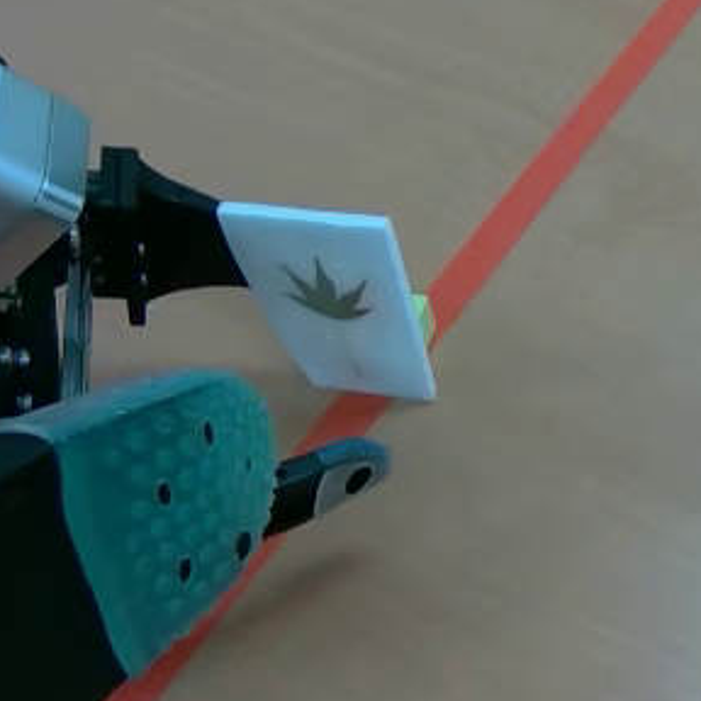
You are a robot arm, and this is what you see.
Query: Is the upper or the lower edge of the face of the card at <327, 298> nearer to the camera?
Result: Upper
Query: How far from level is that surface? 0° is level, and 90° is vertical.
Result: 88 degrees
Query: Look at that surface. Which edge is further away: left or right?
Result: Left
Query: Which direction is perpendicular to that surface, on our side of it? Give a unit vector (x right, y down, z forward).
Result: x=-0.31, y=0.78, z=-0.54
